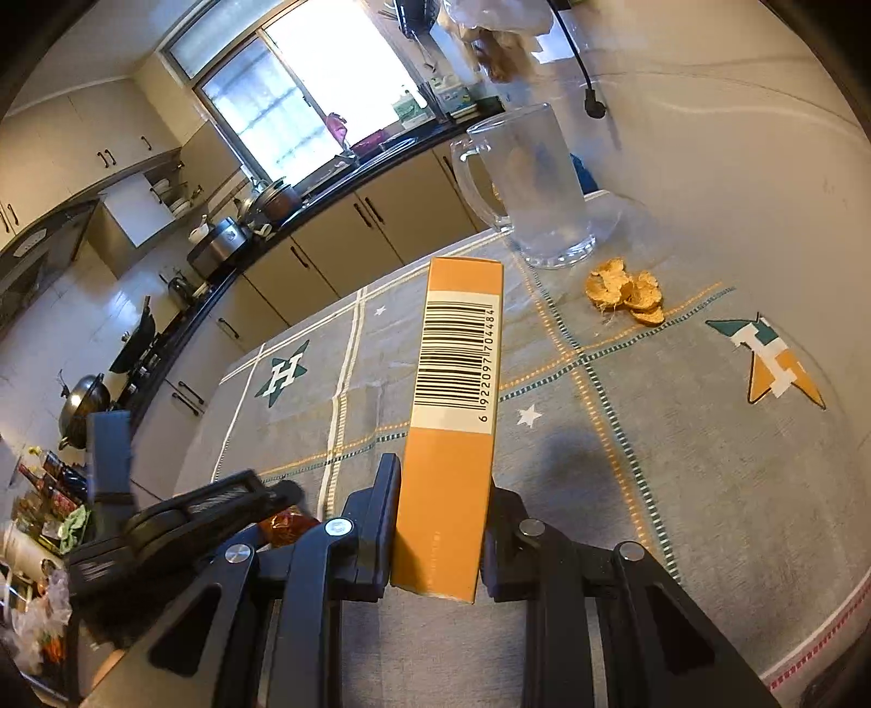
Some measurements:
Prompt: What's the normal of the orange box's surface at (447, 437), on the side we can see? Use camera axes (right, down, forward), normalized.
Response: [-0.11, -0.34, -0.93]

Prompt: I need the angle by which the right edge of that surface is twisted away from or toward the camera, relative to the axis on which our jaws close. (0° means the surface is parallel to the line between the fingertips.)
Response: toward by 8 degrees

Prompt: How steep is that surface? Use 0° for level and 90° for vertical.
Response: 33 degrees

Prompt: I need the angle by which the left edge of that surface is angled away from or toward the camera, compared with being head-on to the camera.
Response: away by 5 degrees

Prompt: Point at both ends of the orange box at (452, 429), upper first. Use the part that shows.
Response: (468, 257) and (431, 598)

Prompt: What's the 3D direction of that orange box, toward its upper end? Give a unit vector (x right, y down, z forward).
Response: [0.11, -0.94, 0.33]

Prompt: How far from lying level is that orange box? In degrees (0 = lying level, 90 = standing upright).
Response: 22 degrees

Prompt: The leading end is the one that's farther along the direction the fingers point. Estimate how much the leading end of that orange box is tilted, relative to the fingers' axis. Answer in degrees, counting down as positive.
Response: -60

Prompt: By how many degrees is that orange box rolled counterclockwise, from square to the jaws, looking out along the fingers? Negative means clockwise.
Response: -8

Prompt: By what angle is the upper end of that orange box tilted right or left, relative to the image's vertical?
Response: right by 6 degrees

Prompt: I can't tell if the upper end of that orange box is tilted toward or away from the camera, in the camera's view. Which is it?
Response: away

